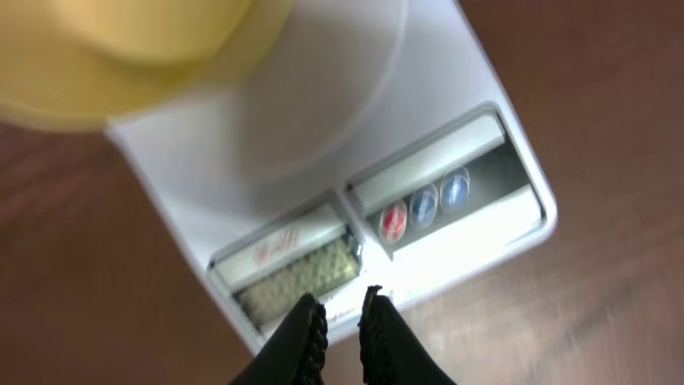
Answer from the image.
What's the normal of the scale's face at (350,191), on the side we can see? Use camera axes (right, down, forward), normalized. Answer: (-0.07, 0.21, -0.98)
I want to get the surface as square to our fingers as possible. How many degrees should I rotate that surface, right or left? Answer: Turn it right by 3 degrees.
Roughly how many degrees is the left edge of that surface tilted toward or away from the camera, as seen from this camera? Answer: Away by 3 degrees.
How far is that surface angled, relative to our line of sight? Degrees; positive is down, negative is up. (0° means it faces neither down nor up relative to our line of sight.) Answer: 12
